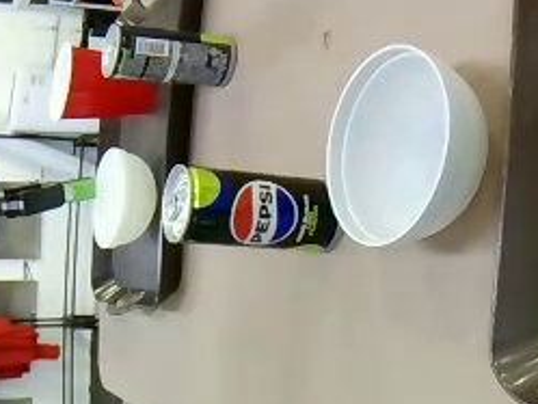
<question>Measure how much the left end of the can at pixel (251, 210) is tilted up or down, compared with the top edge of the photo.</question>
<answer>7 degrees up.</answer>
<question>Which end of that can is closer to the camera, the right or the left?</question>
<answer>Left.</answer>
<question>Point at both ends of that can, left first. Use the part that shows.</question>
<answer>(161, 200) and (340, 221)</answer>
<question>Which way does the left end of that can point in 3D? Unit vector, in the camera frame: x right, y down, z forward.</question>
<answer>[-0.90, -0.13, -0.41]</answer>
